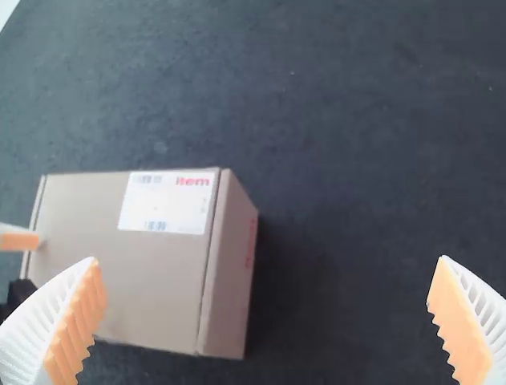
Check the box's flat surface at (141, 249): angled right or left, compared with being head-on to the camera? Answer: left
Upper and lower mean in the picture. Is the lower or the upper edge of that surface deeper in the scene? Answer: upper
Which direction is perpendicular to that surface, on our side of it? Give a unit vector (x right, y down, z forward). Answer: x=-0.24, y=-0.37, z=-0.89
